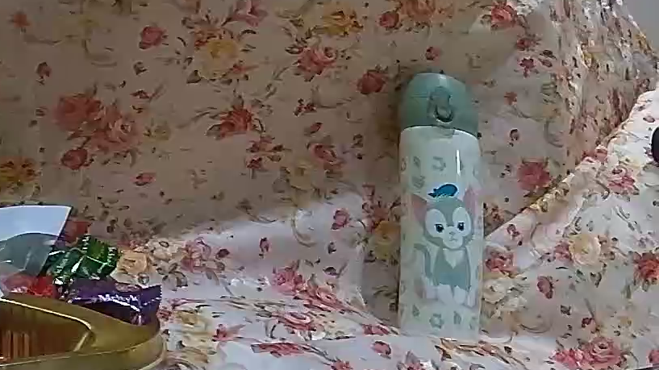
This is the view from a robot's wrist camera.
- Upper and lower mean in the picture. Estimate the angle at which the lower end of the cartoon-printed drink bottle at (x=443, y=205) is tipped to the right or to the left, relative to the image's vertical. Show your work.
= Ends: lower (x=436, y=336); upper (x=436, y=73)
Result: 0°
